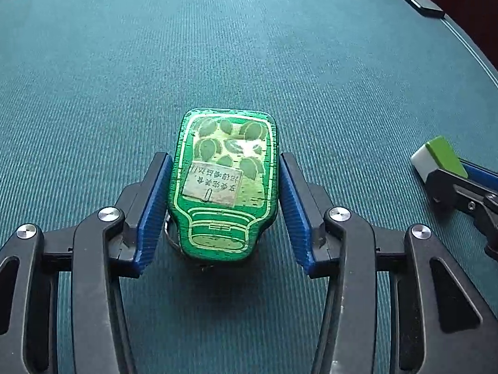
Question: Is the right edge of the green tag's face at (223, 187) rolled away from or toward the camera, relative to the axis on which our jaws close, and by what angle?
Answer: 1 deg toward.

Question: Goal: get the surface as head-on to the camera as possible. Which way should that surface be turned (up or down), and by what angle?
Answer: Turn it 17 deg down.

